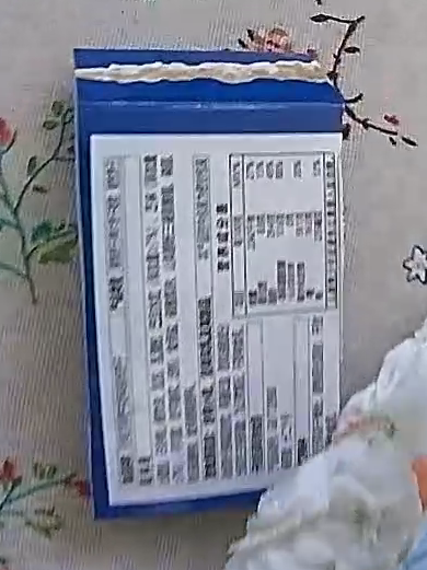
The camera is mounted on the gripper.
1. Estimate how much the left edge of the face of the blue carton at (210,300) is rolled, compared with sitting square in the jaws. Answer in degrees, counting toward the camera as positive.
15
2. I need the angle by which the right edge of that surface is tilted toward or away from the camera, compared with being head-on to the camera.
14 deg away.
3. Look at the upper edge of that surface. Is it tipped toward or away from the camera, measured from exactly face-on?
Toward.
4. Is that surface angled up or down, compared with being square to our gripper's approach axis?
Up.
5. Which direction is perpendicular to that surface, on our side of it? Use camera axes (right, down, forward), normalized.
x=0.23, y=0.15, z=-0.96
